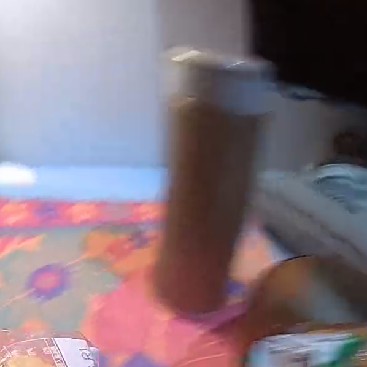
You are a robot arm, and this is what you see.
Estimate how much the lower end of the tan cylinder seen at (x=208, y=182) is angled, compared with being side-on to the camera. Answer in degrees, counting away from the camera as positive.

26

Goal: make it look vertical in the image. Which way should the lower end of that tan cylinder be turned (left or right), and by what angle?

turn it right by 8°

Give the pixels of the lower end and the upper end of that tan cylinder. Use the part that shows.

(x=181, y=312) and (x=217, y=50)

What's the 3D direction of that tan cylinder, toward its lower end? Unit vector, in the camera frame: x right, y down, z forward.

[-0.14, 0.90, 0.41]

